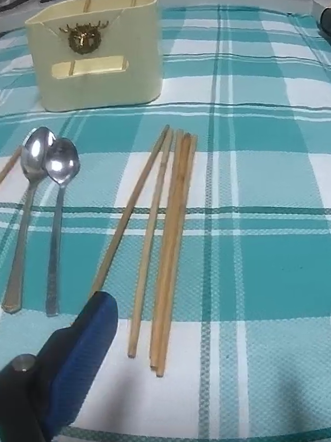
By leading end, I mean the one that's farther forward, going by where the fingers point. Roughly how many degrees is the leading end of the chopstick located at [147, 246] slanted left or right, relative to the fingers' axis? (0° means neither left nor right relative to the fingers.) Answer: 0 degrees
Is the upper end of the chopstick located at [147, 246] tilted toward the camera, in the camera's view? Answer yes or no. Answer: no
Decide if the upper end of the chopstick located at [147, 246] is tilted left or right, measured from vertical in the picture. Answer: right
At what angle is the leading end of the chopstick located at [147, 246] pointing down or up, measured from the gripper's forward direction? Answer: 32 degrees up
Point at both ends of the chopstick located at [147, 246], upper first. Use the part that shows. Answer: [169, 136] and [131, 357]
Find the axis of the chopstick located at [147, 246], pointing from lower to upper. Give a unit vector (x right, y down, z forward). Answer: x=0.12, y=-0.76, z=0.64
